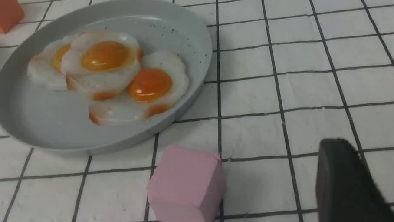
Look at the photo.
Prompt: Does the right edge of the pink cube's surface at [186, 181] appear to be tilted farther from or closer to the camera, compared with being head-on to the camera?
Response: closer

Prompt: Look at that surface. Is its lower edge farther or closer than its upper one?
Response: closer

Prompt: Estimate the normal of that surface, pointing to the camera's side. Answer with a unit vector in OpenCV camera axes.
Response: x=-0.18, y=-0.62, z=-0.77

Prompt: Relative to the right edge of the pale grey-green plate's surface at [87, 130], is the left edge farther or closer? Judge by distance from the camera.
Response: farther

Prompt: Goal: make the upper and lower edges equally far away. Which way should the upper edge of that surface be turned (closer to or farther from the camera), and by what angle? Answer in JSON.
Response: {"turn": "closer", "degrees": 37}

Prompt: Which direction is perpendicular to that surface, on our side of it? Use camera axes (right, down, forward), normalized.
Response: x=-0.16, y=-0.59, z=-0.79

